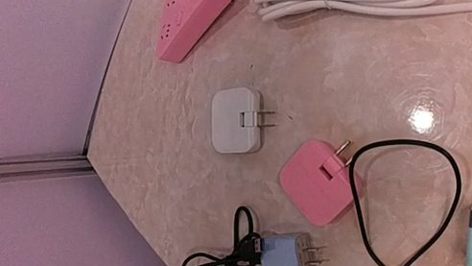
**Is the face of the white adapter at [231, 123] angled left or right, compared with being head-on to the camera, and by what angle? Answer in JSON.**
{"direction": "left", "degrees": 40}

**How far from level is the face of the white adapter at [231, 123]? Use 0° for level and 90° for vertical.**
2°

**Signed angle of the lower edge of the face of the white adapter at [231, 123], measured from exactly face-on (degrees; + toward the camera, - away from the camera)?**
3

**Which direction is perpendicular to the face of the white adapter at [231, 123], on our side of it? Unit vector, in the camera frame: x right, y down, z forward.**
[-0.63, -0.02, -0.77]

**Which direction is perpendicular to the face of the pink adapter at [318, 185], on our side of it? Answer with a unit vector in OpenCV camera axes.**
[-0.65, -0.04, -0.76]

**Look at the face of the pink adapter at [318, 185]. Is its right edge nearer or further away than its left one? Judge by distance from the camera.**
Nearer

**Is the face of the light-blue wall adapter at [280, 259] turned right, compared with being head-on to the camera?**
Nope

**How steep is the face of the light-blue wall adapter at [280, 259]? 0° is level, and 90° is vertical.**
3°

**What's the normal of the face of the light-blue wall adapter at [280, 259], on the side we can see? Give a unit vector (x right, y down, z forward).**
[-0.63, -0.03, -0.78]

